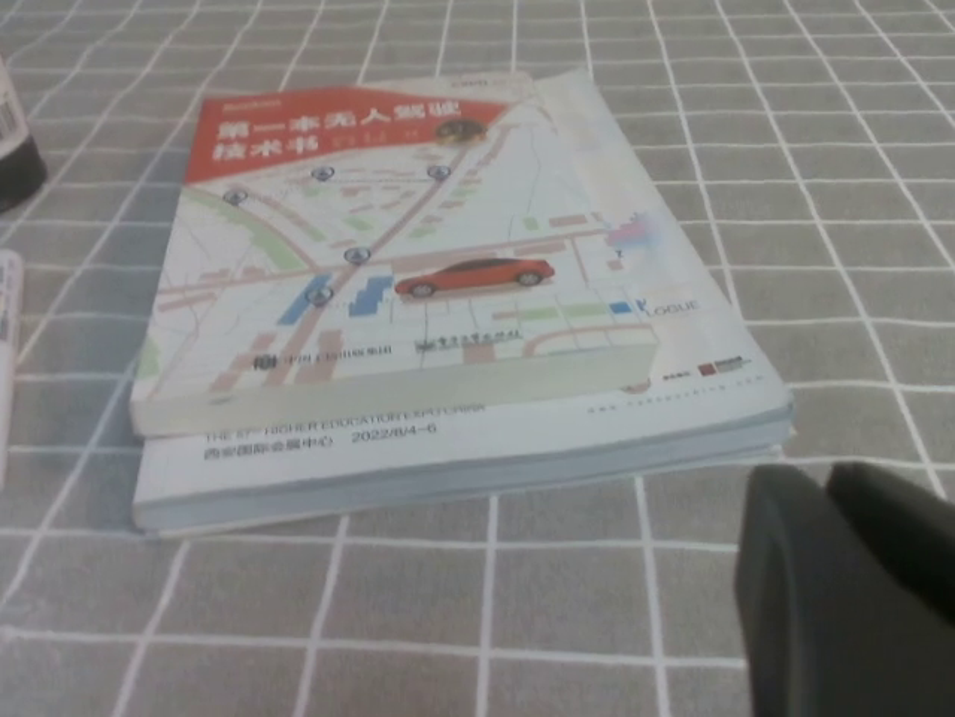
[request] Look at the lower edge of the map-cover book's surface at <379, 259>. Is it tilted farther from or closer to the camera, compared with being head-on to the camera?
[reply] Closer.
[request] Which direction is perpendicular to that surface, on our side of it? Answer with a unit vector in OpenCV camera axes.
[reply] (-0.03, -0.77, -0.64)
